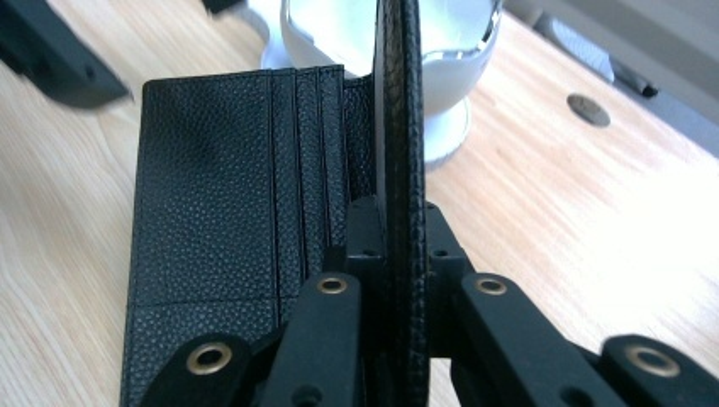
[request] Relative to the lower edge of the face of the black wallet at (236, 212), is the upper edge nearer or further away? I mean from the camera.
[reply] Further away.
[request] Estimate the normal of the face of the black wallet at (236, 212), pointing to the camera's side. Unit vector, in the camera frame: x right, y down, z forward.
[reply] x=0.01, y=-0.20, z=-0.98
